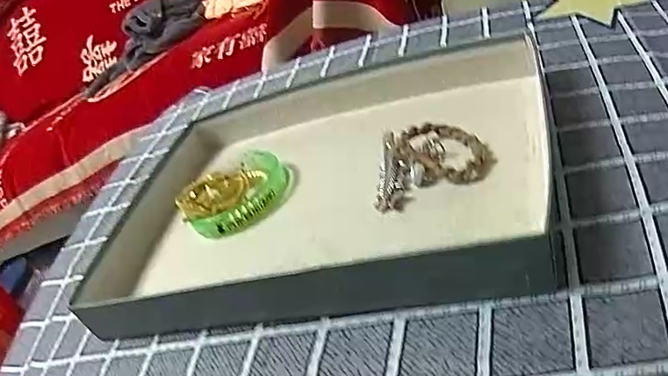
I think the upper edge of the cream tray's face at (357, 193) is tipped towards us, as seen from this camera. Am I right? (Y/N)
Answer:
N
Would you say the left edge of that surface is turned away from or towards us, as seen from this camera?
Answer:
away from us
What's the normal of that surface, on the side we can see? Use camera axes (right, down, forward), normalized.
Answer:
(-0.39, -0.76, -0.52)
